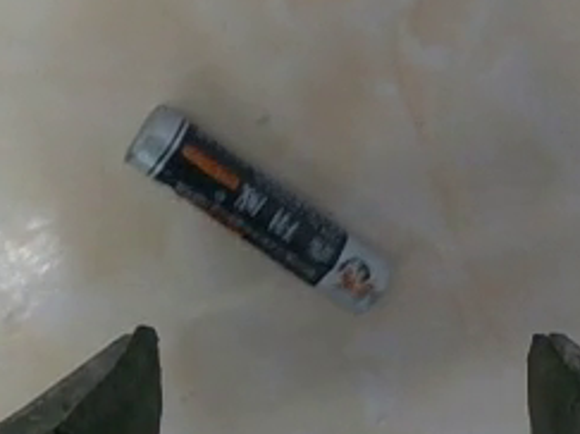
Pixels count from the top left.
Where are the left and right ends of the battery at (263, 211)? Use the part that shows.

(142, 125) and (382, 296)

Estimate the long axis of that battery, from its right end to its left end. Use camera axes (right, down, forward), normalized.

[-0.76, -0.55, -0.35]

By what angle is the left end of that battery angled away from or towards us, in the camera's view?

Towards us by 19 degrees.

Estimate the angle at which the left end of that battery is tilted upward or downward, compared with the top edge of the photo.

Upward by 36 degrees.

